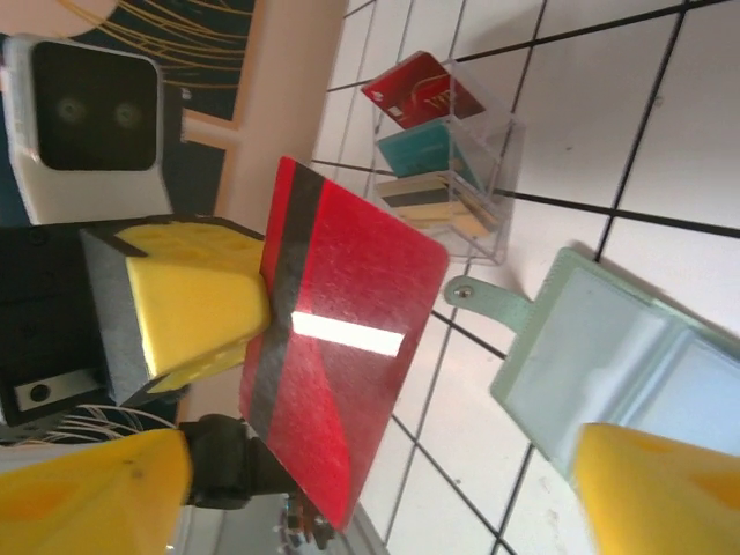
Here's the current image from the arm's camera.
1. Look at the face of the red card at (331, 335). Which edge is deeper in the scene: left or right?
Left.
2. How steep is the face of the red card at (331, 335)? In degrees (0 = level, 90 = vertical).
28 degrees.
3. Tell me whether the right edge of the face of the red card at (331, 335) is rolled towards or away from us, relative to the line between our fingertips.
Towards.
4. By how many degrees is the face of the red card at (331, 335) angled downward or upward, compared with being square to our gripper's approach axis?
17 degrees up.
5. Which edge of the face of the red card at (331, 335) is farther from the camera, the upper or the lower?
Lower.
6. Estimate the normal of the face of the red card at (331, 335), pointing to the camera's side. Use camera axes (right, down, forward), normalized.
x=-0.63, y=0.14, z=-0.77
